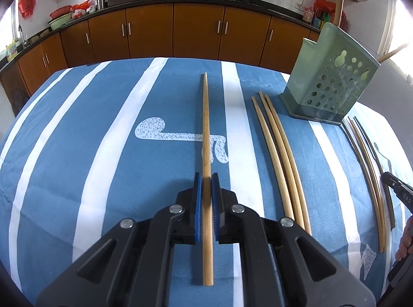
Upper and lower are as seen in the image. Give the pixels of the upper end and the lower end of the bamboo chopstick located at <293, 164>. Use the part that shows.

<265, 94> and <308, 235>

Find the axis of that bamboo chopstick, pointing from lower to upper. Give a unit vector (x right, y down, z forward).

[-0.01, -0.84, 0.55]

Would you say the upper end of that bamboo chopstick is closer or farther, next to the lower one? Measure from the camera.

Farther.

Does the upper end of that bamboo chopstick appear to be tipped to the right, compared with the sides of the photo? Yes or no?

No.

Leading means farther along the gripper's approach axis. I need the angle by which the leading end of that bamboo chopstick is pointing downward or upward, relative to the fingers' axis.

Upward by 37 degrees.

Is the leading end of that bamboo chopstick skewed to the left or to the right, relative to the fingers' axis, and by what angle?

0 degrees.

